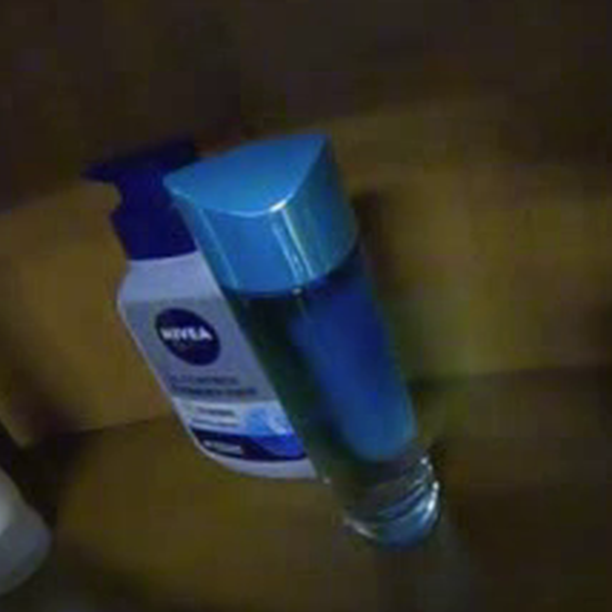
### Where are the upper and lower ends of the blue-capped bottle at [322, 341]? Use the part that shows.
[241, 145] and [413, 541]

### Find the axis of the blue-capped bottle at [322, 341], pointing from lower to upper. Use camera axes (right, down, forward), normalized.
[-0.31, -0.77, -0.55]

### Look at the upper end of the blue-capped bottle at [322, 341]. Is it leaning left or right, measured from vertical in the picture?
Left

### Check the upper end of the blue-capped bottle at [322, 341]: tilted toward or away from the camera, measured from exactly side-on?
Toward the camera

